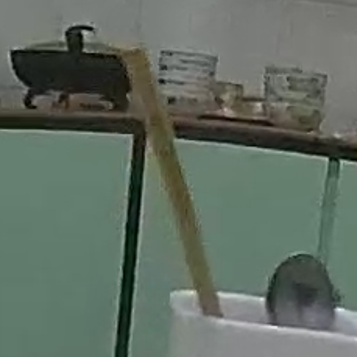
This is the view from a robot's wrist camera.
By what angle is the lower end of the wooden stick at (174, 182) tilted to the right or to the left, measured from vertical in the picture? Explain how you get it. Ends: lower (213, 318); upper (132, 48)
Result: Right by 17°
